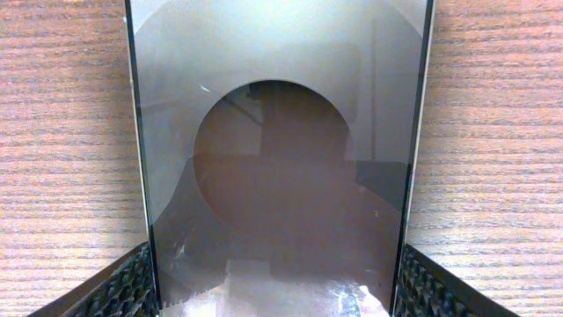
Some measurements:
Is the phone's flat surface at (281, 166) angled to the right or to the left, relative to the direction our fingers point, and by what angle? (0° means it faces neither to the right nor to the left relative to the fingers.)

Left by 2°

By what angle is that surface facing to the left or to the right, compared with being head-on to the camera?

Left by 2°

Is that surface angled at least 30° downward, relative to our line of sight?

No

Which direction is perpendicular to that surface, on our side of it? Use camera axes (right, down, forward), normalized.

x=-0.03, y=0.23, z=-0.97

